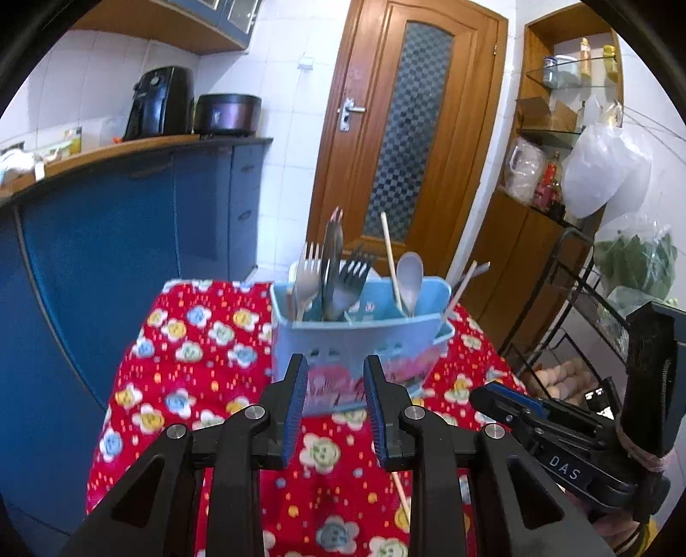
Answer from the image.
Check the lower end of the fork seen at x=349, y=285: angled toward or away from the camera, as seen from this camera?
away
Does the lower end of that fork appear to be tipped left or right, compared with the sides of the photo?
left
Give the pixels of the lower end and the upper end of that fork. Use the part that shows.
x=332, y=322 and x=367, y=249
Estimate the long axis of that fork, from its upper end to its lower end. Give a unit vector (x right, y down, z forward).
x=-0.43, y=0.89, z=0.13
